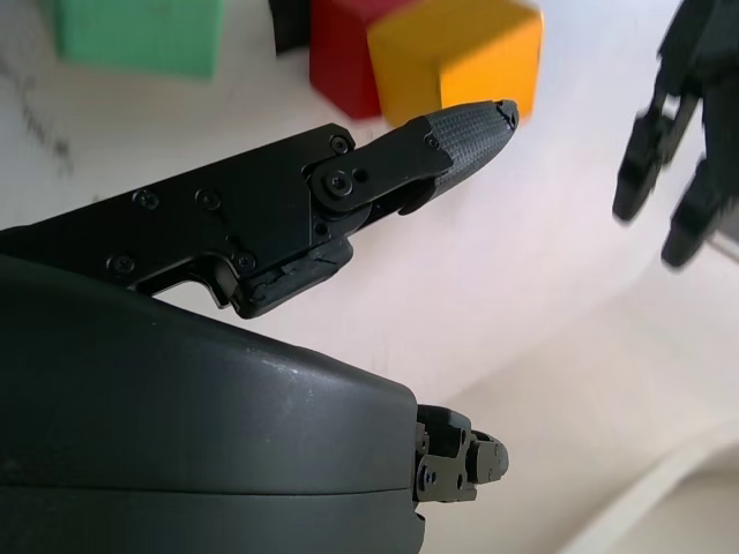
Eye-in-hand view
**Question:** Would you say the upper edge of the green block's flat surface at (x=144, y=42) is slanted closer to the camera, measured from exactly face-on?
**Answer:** Yes

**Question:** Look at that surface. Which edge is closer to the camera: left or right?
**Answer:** The left edge

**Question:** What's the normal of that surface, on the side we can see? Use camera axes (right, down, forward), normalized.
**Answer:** [0.55, 0.67, -0.51]

